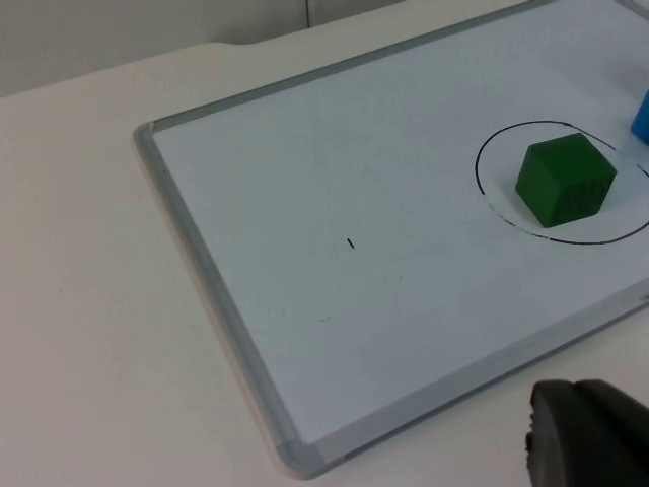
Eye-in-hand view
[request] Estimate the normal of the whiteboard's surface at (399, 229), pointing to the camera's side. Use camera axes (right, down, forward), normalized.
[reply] x=-0.05, y=-0.66, z=-0.75
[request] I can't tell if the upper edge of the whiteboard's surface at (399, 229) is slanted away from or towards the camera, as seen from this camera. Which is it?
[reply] Away.
